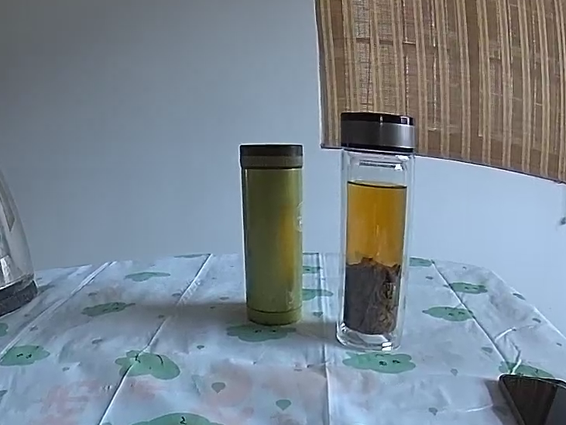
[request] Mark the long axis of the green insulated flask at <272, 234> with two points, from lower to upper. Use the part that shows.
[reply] <273, 326> and <271, 144>
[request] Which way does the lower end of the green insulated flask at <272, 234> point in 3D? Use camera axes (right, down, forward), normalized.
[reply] (0.00, 0.99, 0.15)
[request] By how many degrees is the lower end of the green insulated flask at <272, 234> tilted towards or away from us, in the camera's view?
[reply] 12° away
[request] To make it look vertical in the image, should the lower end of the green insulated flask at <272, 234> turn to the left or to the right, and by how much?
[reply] Turn it 1° left
